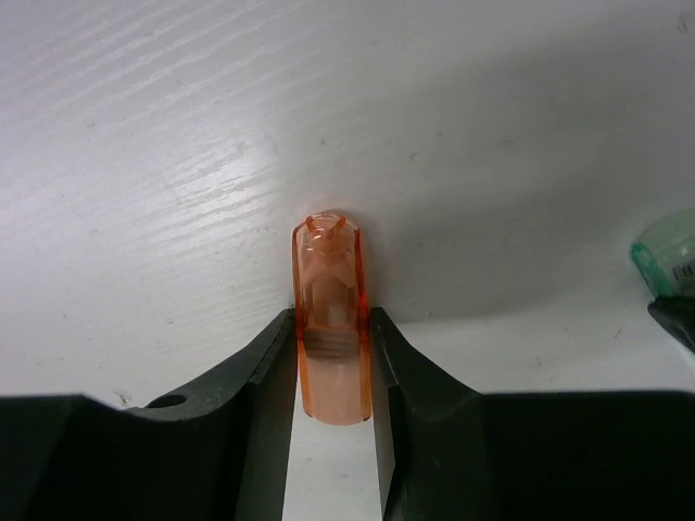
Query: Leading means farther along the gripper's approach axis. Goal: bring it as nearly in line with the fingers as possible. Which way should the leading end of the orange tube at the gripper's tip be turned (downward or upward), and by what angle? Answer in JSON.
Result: {"turn": "down", "degrees": 62}
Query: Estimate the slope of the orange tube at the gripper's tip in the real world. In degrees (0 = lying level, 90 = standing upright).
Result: 10 deg
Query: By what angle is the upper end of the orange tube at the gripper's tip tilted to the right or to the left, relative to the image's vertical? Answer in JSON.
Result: {"direction": "left", "degrees": 4}
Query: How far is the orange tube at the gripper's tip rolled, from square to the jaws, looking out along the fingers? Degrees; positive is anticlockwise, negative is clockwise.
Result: 2
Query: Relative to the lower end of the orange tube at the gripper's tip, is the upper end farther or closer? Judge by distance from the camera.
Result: Closer
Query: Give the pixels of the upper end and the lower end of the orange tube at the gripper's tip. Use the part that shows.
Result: (325,212) and (340,425)
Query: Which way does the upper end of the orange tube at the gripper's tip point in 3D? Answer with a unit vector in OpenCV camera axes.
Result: x=-0.05, y=-0.93, z=-0.36
